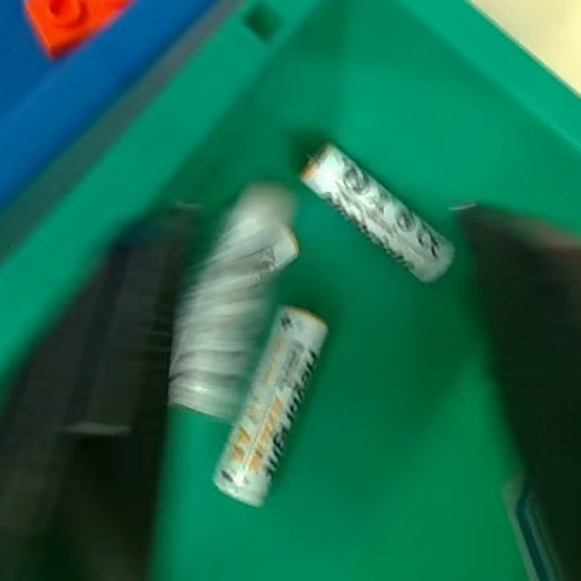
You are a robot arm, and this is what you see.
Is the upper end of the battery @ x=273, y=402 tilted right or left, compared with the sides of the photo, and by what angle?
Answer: 22° right
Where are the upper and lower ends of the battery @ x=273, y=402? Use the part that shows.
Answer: x=309, y=313 and x=235, y=498
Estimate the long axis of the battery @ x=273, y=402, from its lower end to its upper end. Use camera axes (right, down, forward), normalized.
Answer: x=0.38, y=-0.91, z=0.13
